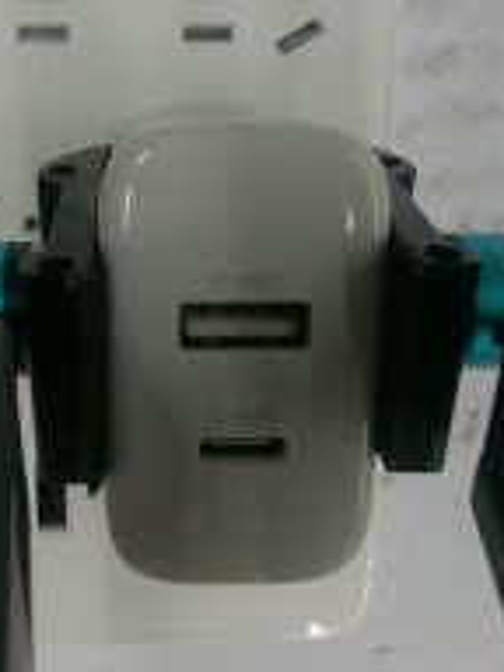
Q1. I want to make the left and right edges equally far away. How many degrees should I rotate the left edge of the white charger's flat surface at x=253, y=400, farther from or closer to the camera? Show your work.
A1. Normal (right, down, forward): (0.11, 0.31, -0.94)
Result: turn it farther from the camera by 7°

